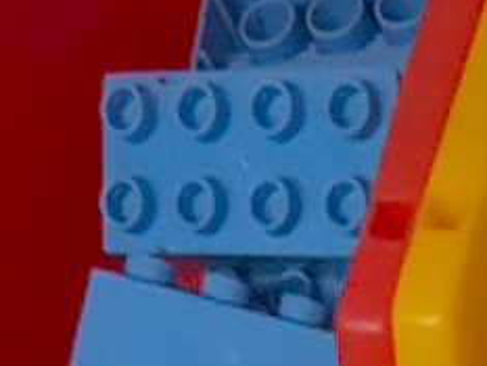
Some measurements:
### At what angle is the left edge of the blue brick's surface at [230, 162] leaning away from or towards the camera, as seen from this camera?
32 degrees away from the camera

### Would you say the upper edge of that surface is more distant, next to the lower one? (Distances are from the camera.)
yes

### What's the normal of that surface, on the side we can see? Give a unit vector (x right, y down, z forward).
(-0.52, -0.15, -0.84)

